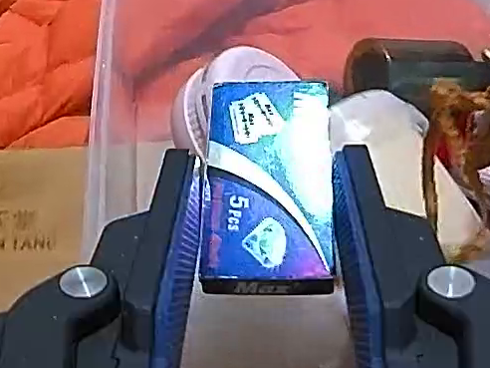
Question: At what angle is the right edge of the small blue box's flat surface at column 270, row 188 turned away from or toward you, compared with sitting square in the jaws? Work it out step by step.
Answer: Normal (right, down, forward): x=-0.13, y=-0.41, z=-0.90
Line between the fingertips: x=1.00, y=0.01, z=-0.03
Result: 6 degrees toward

